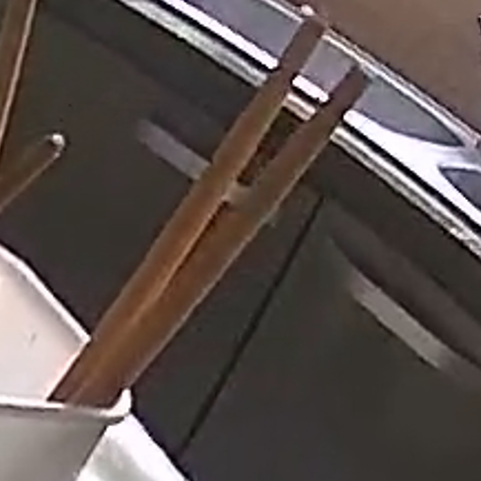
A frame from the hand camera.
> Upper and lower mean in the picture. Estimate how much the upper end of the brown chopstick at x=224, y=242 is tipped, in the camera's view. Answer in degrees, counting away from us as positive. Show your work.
Ends: upper x=366, y=69; lower x=76, y=416
Axis, lower to upper (right, down, forward): [0.66, -0.75, -0.11]
Result: -7
